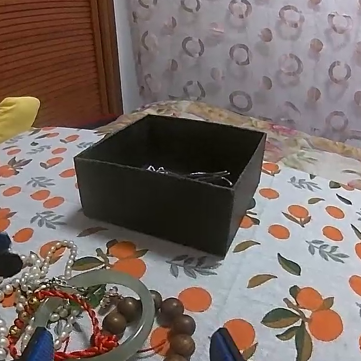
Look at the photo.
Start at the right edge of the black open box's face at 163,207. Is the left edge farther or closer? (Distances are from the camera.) farther
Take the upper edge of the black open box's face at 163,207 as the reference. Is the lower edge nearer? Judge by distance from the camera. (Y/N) N
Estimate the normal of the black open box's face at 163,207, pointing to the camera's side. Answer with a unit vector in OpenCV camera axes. (-0.40, 0.44, -0.81)
